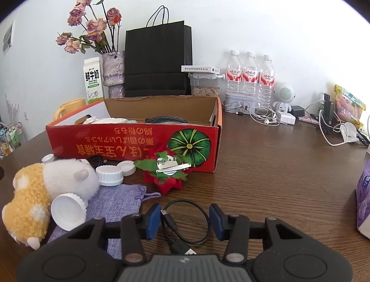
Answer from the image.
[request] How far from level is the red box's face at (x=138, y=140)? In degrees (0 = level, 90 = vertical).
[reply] 88 deg
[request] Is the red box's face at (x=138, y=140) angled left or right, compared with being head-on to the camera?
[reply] Left
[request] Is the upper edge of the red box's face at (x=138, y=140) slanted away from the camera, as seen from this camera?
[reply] No
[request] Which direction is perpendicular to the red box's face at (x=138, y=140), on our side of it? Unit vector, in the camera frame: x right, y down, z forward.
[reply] x=-0.16, y=0.44, z=-0.88
